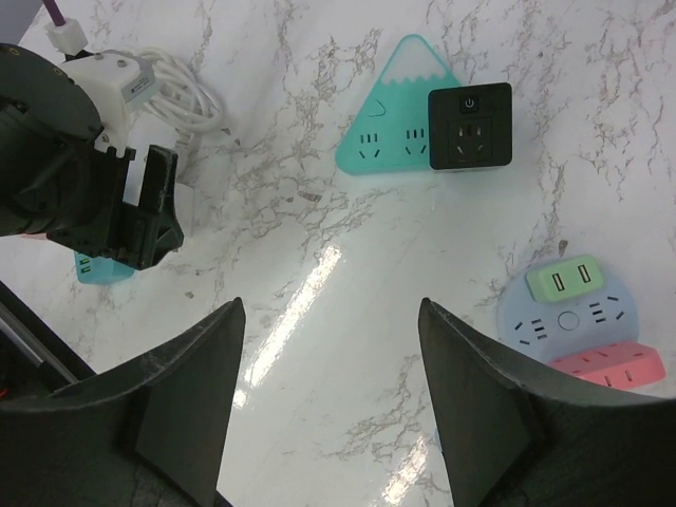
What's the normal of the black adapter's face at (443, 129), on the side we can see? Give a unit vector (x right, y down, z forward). x=-0.21, y=0.13, z=-0.97
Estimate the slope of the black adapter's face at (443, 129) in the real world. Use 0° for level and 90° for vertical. 14°
